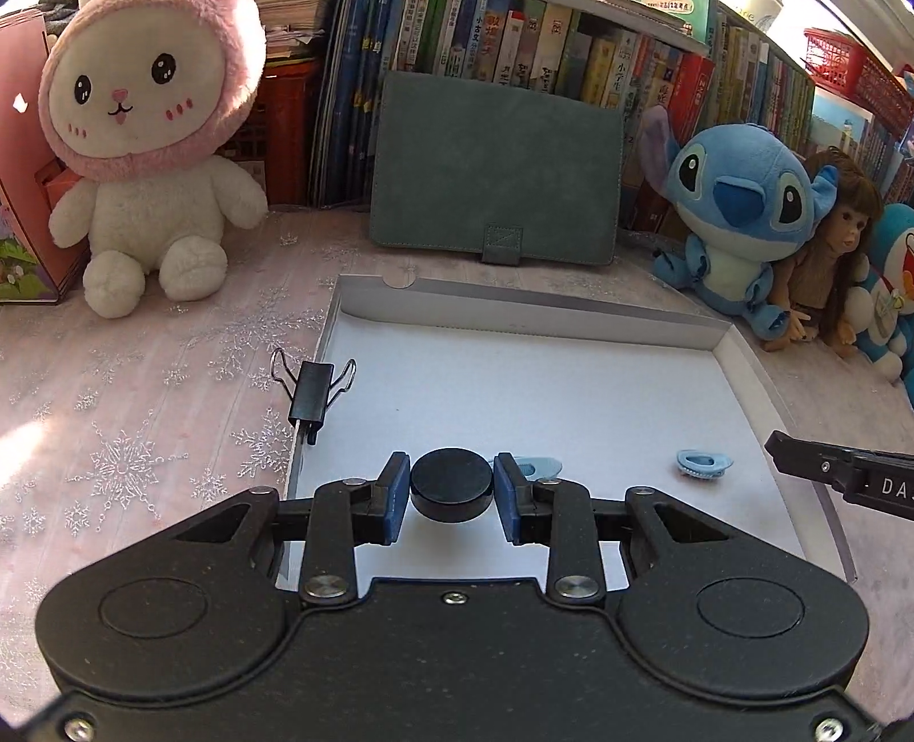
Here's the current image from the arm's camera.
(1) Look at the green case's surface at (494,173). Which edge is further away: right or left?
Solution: the right edge
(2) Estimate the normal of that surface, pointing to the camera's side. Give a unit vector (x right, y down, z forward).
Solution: [0.18, 0.31, -0.93]
